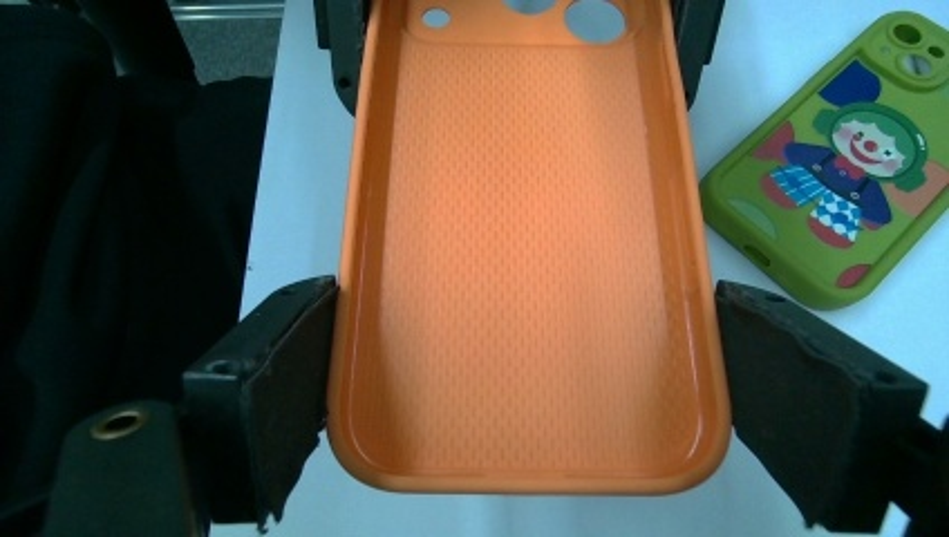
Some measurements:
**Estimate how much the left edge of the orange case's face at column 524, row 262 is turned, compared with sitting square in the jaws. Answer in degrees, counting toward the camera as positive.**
0

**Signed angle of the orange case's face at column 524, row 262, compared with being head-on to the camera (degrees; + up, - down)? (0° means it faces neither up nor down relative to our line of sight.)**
21

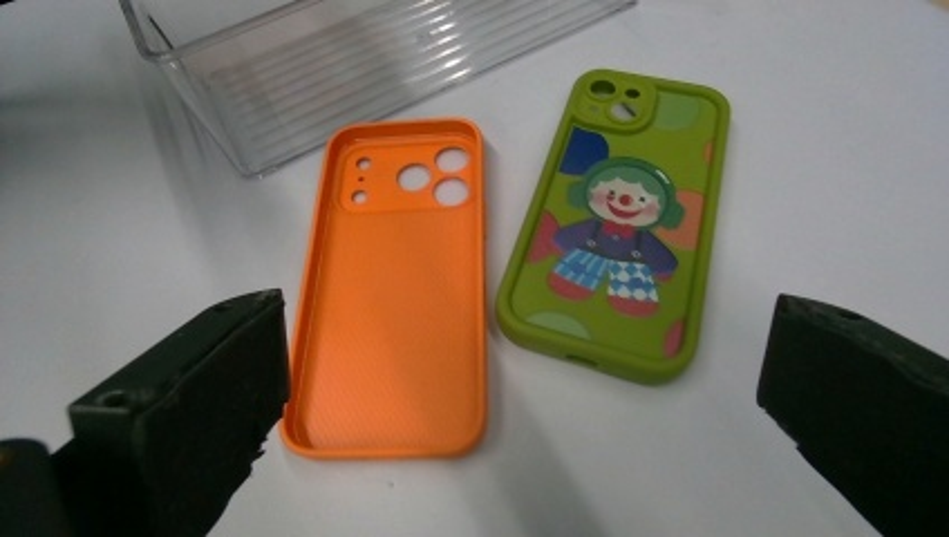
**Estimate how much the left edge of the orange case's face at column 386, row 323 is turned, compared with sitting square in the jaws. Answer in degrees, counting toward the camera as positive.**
-6

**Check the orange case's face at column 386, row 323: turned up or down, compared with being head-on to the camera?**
Up.

